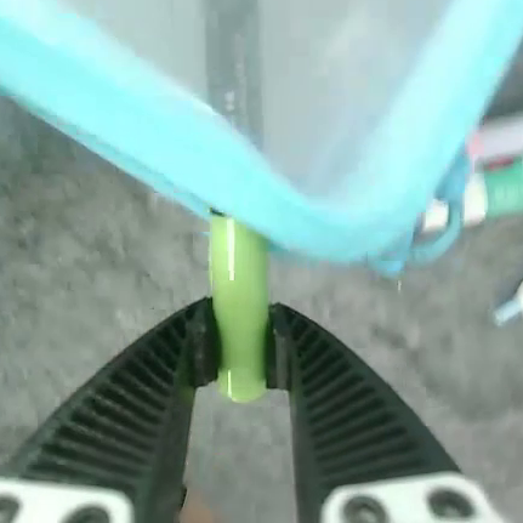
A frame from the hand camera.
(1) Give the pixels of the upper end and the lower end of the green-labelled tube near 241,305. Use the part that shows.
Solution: 237,214 and 244,402
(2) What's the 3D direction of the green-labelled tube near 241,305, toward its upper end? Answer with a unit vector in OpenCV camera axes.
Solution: [-0.02, -0.92, -0.40]
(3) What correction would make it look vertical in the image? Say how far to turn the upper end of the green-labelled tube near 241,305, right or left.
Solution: turn it 2 deg right
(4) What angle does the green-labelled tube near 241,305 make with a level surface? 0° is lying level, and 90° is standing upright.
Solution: 3 deg
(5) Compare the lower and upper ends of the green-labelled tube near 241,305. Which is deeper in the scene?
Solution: the lower end
